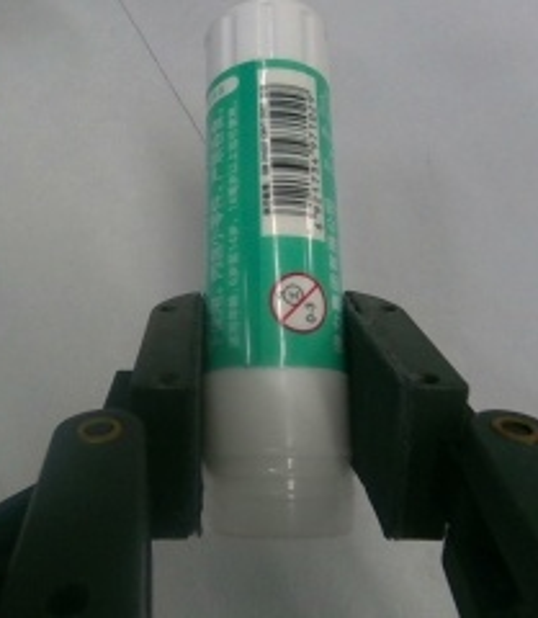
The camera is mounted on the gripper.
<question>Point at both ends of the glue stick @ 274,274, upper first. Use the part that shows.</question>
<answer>270,0 and 277,535</answer>
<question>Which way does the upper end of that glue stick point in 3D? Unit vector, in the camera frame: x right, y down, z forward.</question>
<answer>(-0.01, -0.97, 0.24)</answer>
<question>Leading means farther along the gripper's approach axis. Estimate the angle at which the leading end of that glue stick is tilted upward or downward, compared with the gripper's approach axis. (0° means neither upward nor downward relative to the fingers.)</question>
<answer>Upward by 58°</answer>
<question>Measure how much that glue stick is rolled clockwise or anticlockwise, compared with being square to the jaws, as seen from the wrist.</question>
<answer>0°</answer>
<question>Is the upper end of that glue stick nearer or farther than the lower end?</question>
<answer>Farther</answer>
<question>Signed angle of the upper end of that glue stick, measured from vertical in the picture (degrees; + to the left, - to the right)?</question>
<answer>1</answer>
